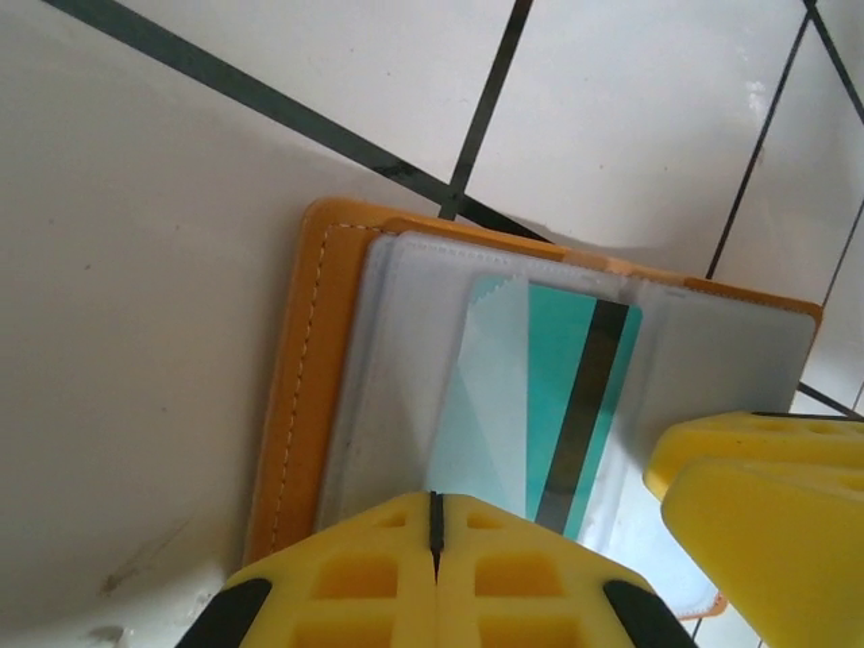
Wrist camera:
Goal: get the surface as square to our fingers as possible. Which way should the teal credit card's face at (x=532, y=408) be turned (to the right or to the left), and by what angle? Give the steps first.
Normal (right, down, forward): (0.56, 0.24, -0.79)
Fingers: (0.00, -0.44, 0.90)
Result: Turn it 34° left.
